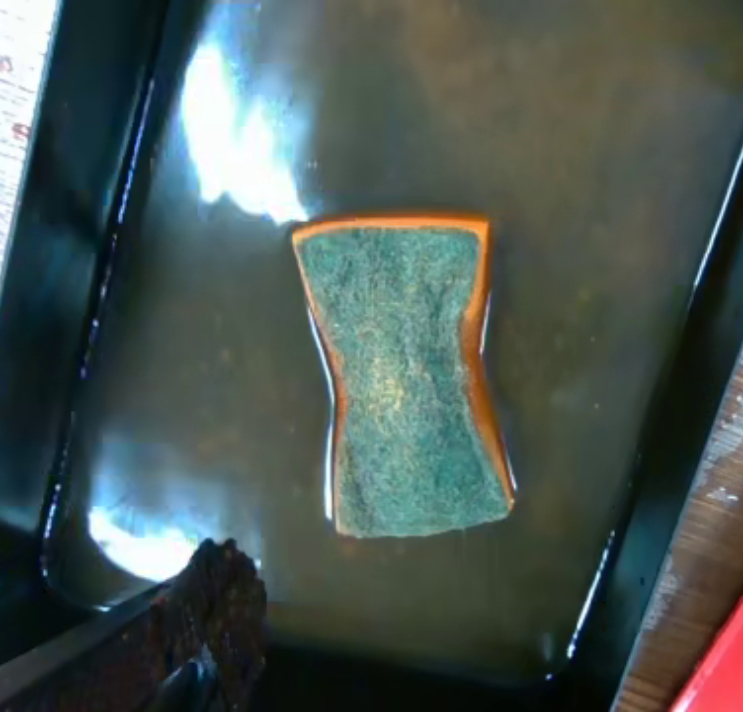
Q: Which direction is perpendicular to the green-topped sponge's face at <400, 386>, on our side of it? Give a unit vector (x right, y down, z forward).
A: x=-0.12, y=0.20, z=-0.97
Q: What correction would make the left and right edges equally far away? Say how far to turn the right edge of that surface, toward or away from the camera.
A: Turn it away from the camera by 4 degrees.
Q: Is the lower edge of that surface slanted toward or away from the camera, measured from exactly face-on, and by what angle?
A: Away by 14 degrees.
